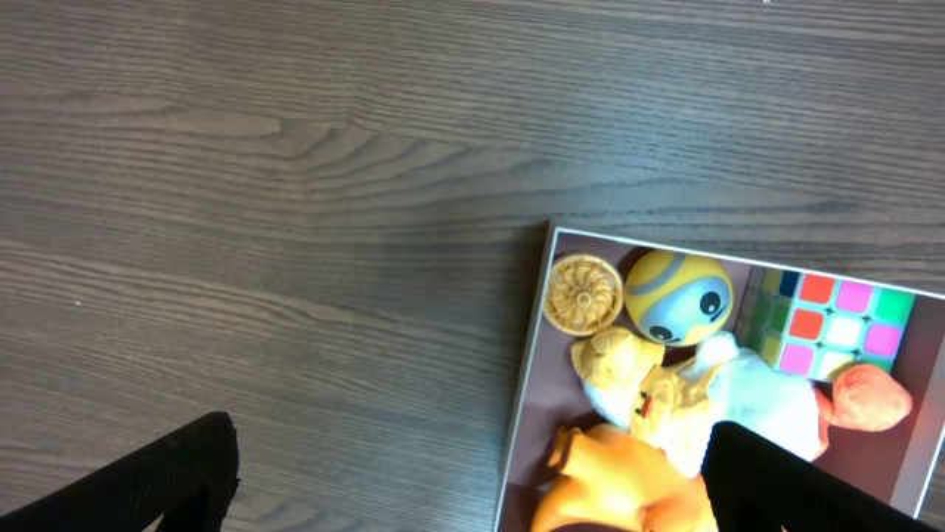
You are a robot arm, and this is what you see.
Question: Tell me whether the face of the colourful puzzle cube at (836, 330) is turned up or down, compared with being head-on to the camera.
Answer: Down

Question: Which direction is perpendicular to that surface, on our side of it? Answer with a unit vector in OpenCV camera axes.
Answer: x=-0.15, y=0.14, z=-0.98

